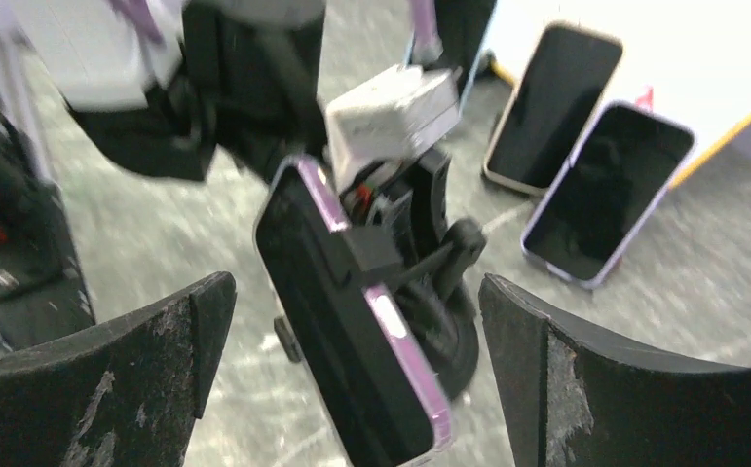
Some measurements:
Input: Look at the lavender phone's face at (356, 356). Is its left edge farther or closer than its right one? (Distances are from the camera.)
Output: farther
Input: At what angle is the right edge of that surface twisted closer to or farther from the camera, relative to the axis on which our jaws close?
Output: closer to the camera by 45 deg
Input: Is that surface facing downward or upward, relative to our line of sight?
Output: downward
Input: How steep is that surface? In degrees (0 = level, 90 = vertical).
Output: 63 deg
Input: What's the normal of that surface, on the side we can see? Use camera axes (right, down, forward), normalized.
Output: x=-0.70, y=0.11, z=-0.70
